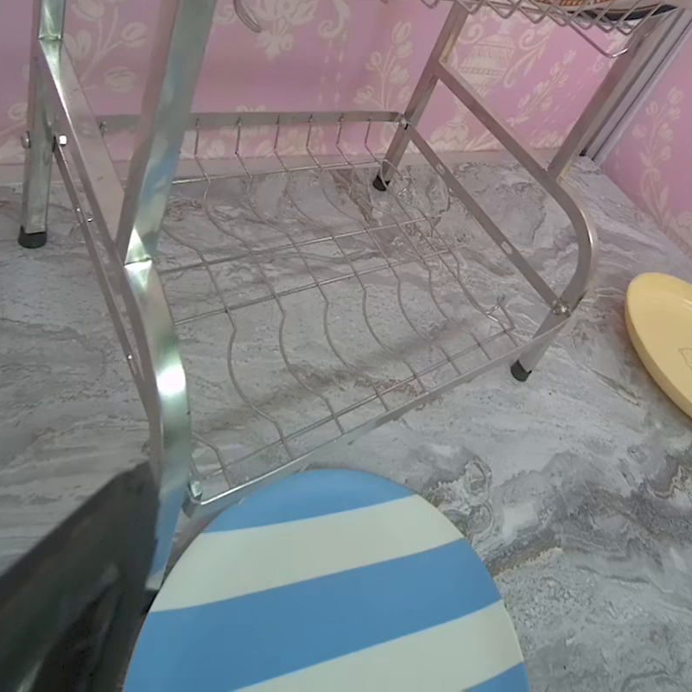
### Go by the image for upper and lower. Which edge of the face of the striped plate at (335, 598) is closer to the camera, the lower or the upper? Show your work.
Normal (right, down, forward): (0.33, -0.55, -0.77)
Result: Lower.

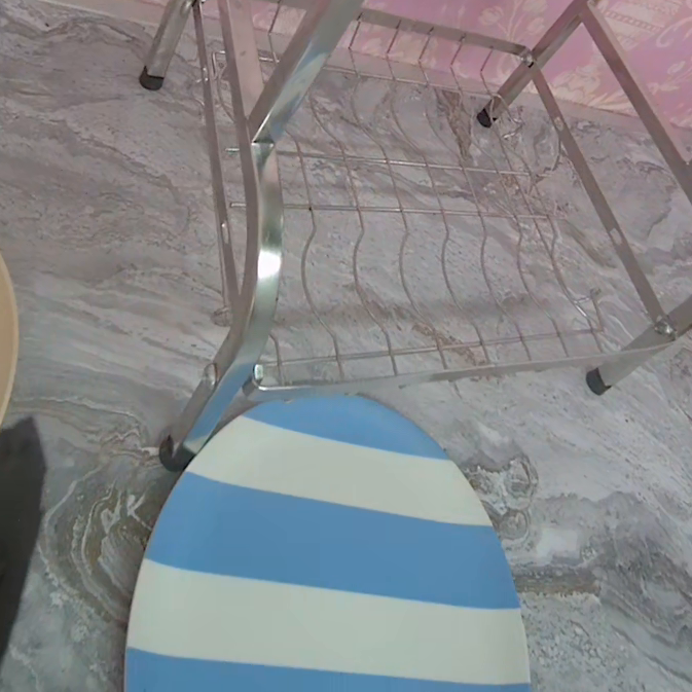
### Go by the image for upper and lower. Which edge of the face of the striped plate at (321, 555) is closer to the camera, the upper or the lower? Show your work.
Normal (right, down, forward): (0.44, -0.36, -0.82)
Result: Lower.

